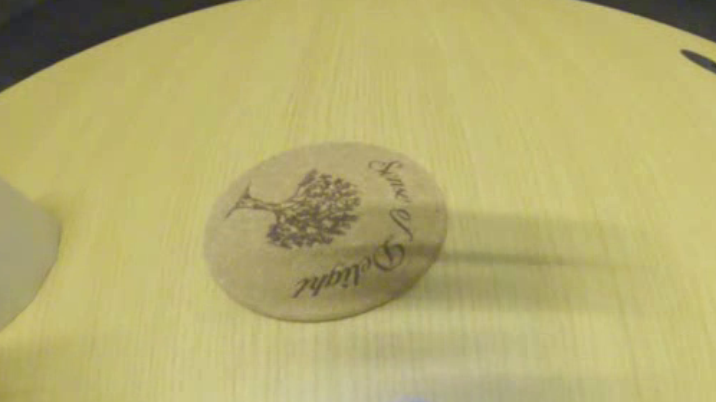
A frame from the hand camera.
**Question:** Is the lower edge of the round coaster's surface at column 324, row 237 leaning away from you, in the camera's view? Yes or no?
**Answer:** No

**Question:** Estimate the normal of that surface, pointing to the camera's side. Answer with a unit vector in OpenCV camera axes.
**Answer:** x=-0.07, y=-0.65, z=-0.76

